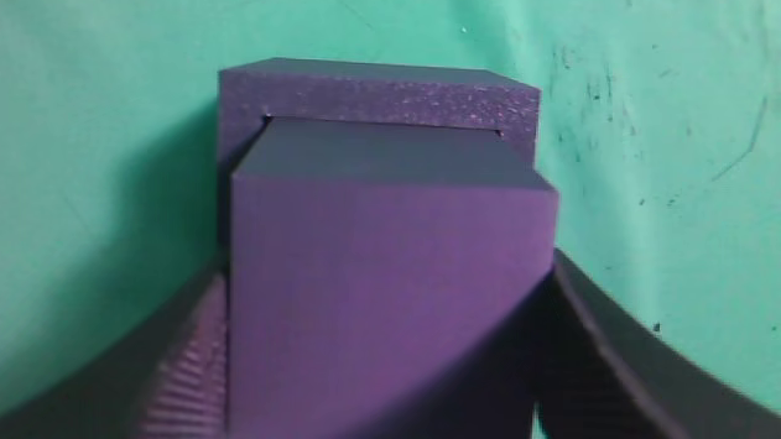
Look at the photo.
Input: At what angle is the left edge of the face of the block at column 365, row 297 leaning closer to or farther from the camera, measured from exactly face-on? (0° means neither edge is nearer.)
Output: 3° closer
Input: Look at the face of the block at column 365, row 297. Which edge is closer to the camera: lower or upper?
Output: upper
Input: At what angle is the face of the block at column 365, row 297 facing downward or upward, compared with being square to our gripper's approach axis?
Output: 15° up
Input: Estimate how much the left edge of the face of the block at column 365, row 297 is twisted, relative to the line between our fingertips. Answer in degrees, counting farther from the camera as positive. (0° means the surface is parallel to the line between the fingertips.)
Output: -3
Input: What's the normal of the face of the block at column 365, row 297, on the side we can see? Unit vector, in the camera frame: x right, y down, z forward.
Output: x=0.08, y=0.31, z=-0.95
